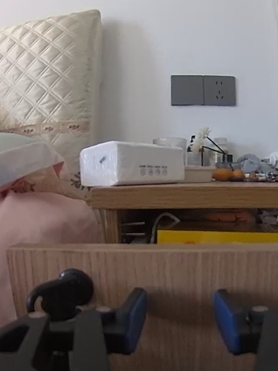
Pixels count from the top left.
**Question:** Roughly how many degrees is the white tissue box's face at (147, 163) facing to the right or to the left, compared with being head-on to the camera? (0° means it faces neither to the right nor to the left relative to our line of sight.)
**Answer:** 45 deg right

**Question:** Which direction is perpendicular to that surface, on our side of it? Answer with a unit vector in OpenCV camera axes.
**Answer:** (0.68, -0.04, -0.73)

